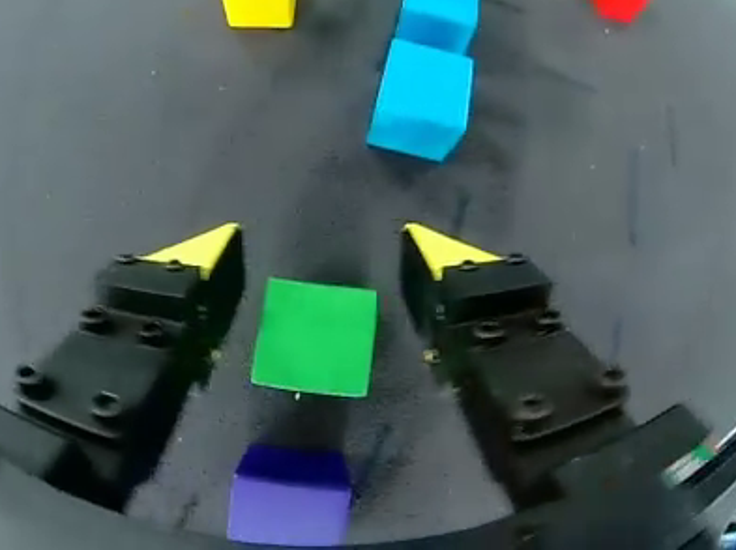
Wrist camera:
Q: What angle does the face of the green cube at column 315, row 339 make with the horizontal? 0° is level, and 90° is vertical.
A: 5 degrees
